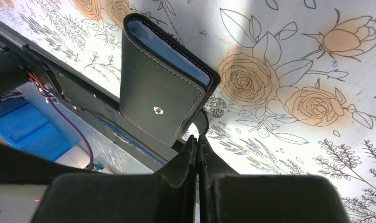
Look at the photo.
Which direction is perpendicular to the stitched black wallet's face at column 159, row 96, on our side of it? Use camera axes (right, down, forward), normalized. x=-0.50, y=0.64, z=-0.59
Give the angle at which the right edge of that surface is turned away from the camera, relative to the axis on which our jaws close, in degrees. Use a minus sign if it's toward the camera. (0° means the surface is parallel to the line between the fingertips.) -27
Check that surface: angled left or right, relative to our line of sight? Left
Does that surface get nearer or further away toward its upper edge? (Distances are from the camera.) Nearer
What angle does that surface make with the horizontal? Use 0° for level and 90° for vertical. 5°
